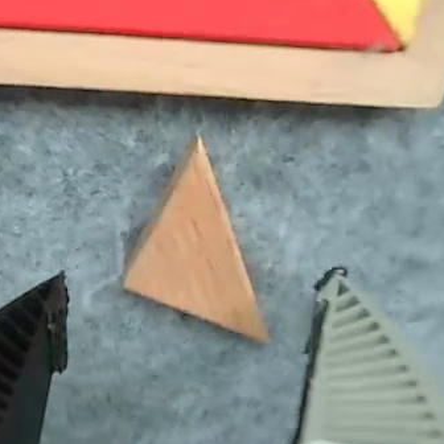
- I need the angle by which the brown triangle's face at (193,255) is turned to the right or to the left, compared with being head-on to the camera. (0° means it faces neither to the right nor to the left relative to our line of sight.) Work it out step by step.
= Normal (right, down, forward): [0.19, 0.41, -0.89]
Result: Right by 9°
